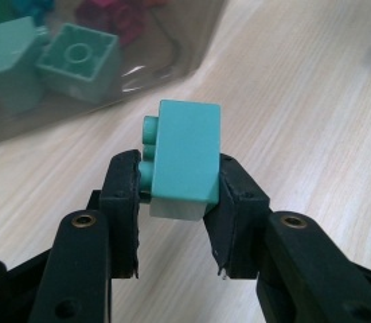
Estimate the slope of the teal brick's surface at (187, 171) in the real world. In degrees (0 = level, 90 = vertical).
12°
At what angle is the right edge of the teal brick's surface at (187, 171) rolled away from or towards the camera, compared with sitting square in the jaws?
away from the camera by 1°
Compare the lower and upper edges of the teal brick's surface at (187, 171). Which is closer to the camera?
the lower edge
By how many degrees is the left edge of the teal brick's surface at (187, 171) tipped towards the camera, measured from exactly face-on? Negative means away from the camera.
9
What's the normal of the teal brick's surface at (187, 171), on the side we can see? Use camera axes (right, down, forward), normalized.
x=0.15, y=-0.22, z=-0.96
